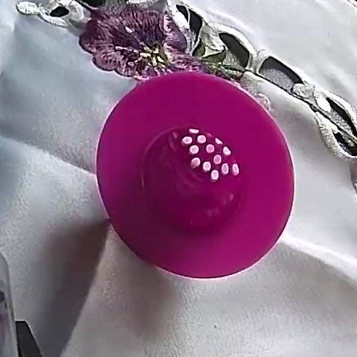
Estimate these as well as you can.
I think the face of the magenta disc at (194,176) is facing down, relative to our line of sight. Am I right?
Yes.
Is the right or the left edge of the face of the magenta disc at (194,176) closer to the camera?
Right.
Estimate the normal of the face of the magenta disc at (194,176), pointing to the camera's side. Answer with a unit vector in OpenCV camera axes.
(-0.24, 0.27, -0.93)
